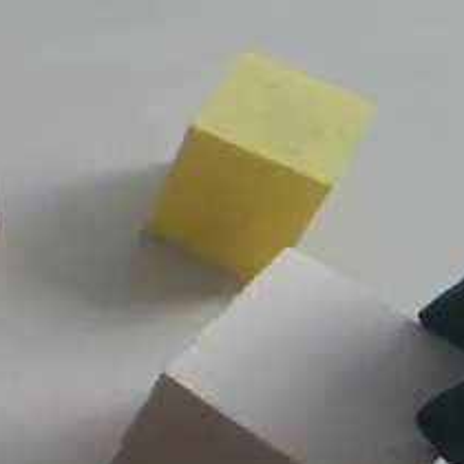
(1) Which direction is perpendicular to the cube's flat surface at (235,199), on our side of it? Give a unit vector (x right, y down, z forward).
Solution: [-0.32, 0.58, -0.75]
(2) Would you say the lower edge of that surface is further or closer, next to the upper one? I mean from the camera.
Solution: Further
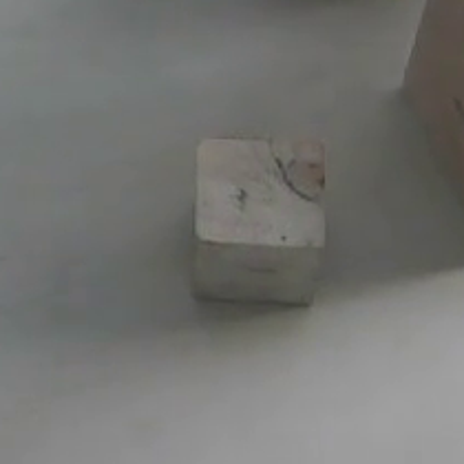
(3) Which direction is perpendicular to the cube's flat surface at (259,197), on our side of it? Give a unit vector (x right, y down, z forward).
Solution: [0.04, -0.51, -0.86]
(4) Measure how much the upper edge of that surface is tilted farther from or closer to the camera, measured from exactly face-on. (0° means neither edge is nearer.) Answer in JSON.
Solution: {"direction": "farther", "degrees": 33}
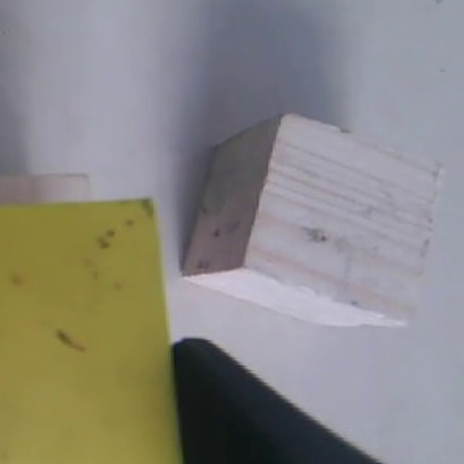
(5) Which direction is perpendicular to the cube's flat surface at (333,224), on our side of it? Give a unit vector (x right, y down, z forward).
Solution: [0.38, -0.11, -0.92]
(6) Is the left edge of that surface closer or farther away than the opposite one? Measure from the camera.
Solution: Closer
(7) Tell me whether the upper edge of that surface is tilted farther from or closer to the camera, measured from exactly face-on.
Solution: Farther
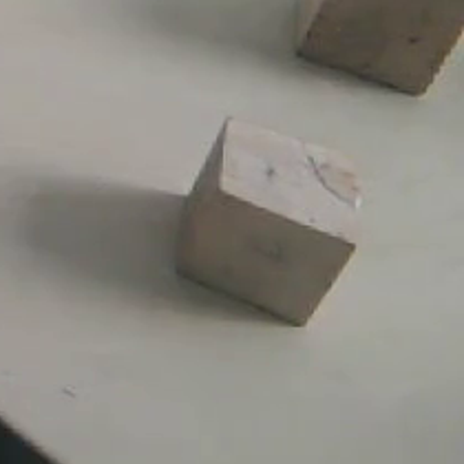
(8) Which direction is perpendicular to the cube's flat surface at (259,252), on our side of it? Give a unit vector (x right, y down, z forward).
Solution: [-0.13, 0.64, -0.76]
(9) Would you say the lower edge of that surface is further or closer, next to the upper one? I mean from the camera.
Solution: Further
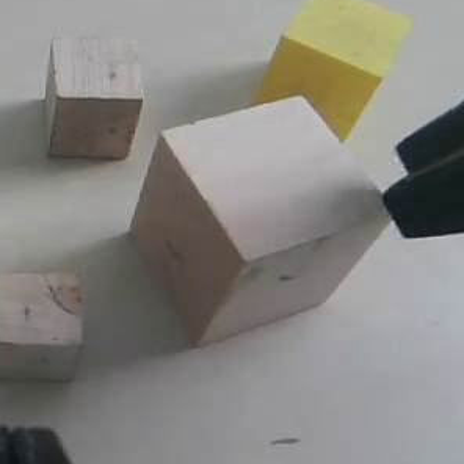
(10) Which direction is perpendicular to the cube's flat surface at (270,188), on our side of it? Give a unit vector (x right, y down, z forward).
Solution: [0.28, -0.58, -0.76]
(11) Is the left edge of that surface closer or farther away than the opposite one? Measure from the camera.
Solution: Closer
